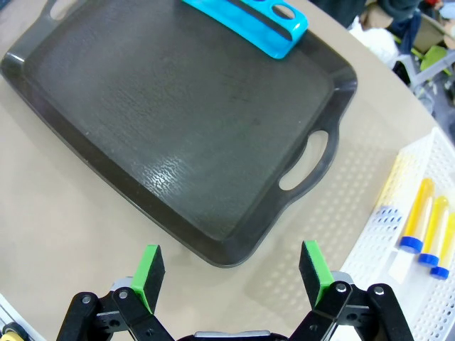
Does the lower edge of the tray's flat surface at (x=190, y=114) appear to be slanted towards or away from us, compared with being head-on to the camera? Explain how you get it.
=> Normal (right, down, forward): x=0.14, y=-0.16, z=-0.98
Result: towards
